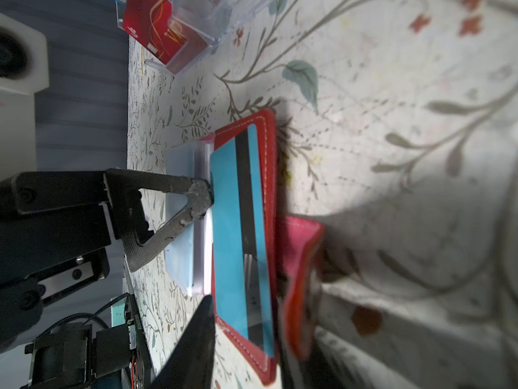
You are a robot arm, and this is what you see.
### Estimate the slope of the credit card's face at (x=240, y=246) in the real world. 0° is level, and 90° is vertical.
0 deg

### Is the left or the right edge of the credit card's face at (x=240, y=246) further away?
Left

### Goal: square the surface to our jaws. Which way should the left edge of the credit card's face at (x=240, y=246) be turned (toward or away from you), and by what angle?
Turn it toward me by 58 deg

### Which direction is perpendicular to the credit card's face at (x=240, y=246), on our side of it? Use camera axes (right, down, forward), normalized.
(-0.81, 0.03, -0.58)

